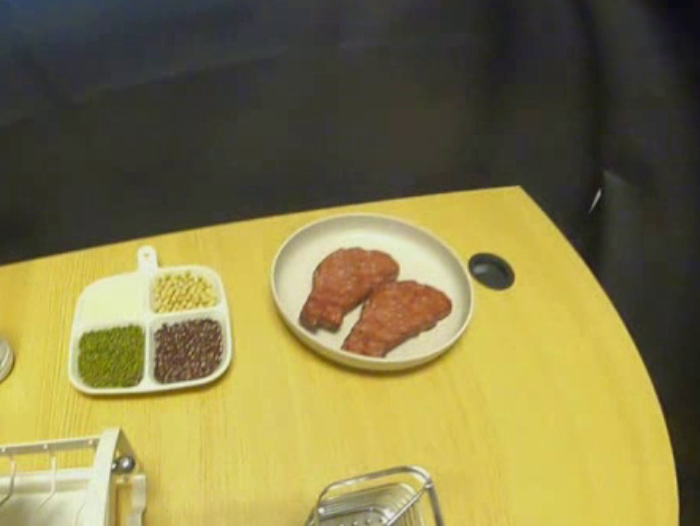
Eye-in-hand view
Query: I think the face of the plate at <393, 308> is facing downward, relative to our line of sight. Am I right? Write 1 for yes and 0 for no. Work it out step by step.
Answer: Normal (right, down, forward): (0.02, -0.72, -0.69)
Result: 0
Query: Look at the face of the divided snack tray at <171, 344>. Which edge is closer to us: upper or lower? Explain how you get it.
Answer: Normal (right, down, forward): (0.08, -0.75, -0.65)
Result: Lower
